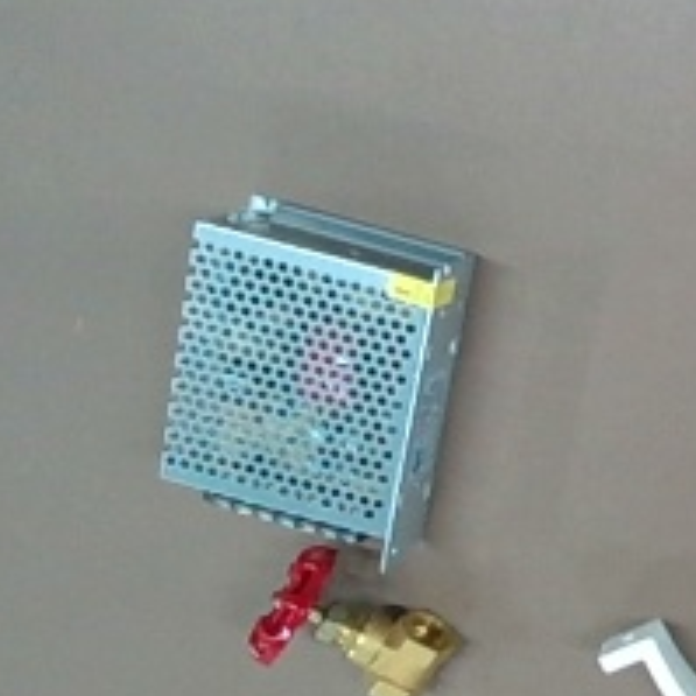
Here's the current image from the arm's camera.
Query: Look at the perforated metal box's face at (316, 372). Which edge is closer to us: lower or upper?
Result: Upper.
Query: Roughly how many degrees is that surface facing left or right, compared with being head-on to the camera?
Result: 31 deg left.
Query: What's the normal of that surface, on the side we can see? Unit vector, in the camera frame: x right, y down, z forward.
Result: [-0.48, 0.24, -0.84]
